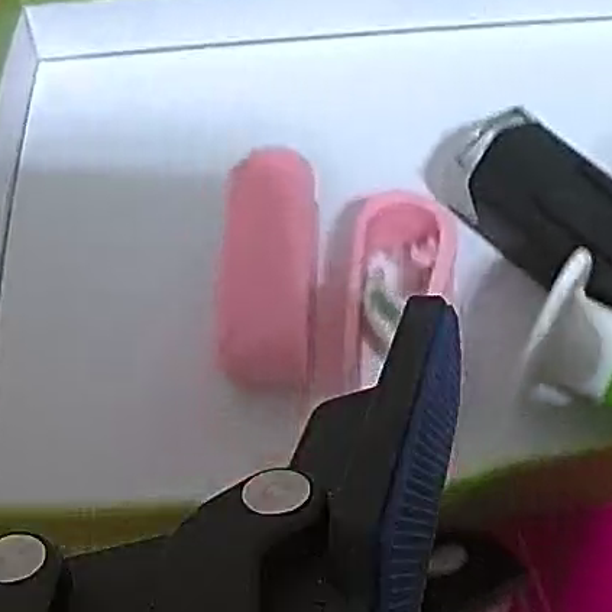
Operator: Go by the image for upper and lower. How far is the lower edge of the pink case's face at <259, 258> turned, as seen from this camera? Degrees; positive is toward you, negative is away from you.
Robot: 27
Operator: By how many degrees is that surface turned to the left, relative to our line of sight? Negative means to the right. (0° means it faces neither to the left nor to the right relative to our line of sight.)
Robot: 7
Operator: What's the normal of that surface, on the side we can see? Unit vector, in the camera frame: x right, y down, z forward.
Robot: (-0.06, -0.40, -0.91)
